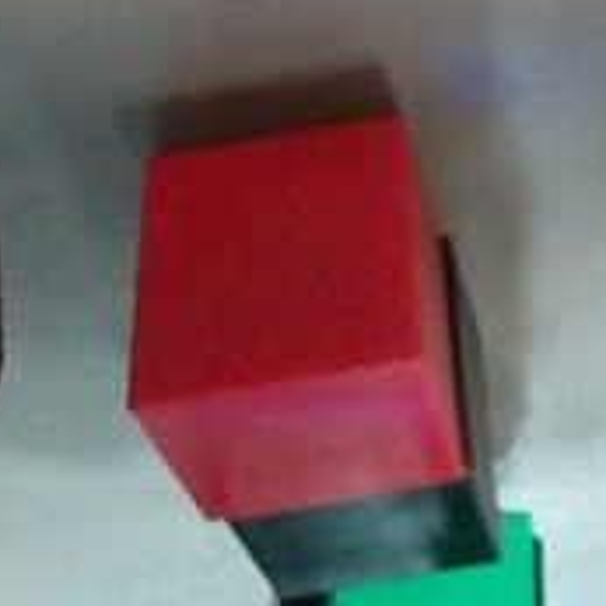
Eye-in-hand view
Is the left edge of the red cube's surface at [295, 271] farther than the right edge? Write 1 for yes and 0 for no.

1

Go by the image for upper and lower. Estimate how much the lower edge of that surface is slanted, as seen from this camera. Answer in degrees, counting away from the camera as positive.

-31

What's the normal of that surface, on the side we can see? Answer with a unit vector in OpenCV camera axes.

x=-0.23, y=-0.49, z=-0.84

